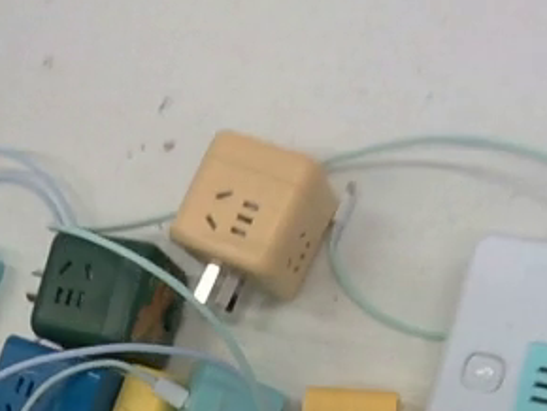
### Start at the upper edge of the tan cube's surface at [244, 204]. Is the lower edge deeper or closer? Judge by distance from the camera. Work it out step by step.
Normal (right, down, forward): [-0.24, -0.35, -0.91]
Result: Closer.

